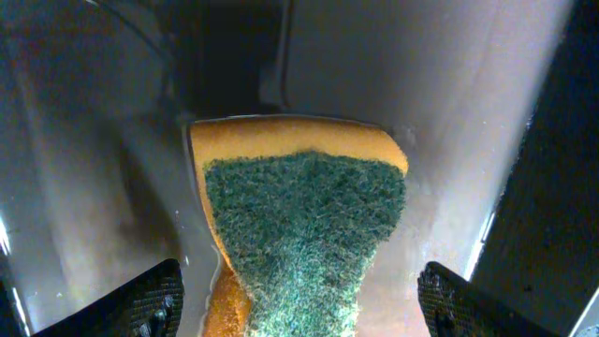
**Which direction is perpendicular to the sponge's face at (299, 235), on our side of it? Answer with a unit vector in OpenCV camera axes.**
(0.15, 0.31, -0.94)

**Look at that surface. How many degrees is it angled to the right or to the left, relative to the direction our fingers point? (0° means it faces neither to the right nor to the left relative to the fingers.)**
Right by 10 deg

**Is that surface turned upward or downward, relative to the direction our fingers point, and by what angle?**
Up by 8 deg

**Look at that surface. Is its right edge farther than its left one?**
Yes

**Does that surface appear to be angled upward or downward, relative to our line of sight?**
Down

